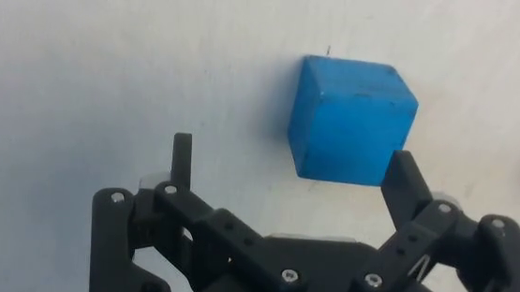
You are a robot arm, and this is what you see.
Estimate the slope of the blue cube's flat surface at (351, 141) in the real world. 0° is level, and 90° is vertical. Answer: 2°.
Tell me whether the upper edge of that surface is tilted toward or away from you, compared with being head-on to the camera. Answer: Toward me.
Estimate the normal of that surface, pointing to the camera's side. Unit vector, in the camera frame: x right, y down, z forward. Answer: (0.05, 0.45, -0.89)
